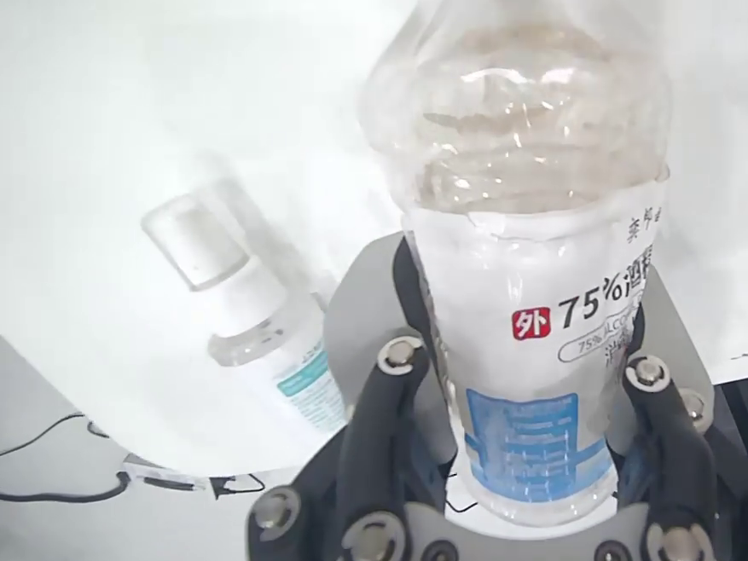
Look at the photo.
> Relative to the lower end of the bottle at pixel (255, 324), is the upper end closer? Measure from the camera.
Yes.
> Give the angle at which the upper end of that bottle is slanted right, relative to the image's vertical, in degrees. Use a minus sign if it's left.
-33
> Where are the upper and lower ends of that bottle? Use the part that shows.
(175, 198) and (331, 435)
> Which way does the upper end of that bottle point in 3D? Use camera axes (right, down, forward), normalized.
x=-0.44, y=-0.87, z=-0.22
